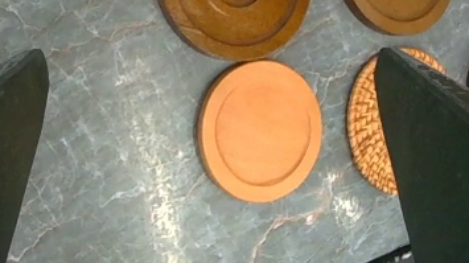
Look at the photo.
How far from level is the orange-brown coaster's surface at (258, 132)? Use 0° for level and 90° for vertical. 0°
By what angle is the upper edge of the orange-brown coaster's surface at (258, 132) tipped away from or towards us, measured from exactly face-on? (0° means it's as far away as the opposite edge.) 7° towards
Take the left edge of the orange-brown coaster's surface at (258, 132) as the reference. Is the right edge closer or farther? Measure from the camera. farther
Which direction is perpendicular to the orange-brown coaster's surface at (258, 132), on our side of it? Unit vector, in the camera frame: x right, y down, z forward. [0.45, 0.11, -0.89]
